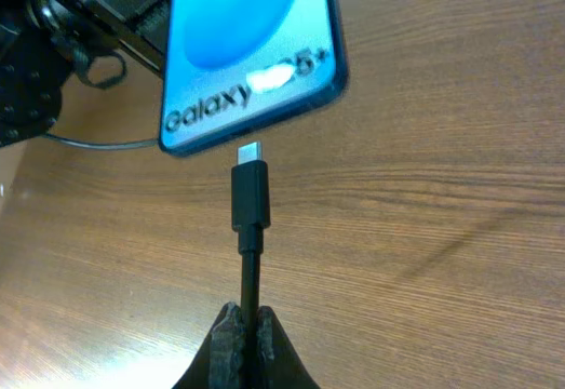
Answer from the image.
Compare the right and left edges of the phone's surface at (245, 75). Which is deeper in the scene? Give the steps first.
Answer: Normal (right, down, forward): (-0.47, -0.26, -0.84)
Result: left
